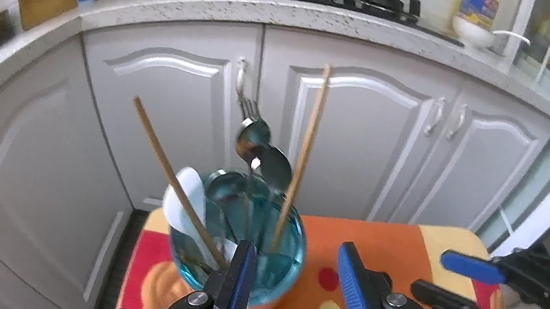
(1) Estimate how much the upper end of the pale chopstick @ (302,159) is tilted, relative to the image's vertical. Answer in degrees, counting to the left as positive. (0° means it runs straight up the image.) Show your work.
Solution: Ends: upper (332,66); lower (271,253)
Result: -18
